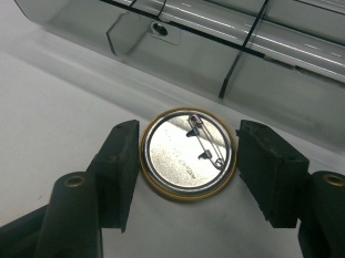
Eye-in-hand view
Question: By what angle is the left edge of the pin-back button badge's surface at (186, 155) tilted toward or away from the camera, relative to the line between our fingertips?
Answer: away by 3 degrees

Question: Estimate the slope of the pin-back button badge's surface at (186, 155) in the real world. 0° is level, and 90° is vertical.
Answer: 2 degrees

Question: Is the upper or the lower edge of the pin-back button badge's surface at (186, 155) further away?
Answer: upper

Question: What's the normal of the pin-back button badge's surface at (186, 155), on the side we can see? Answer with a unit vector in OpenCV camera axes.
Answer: (-0.02, -0.38, -0.93)

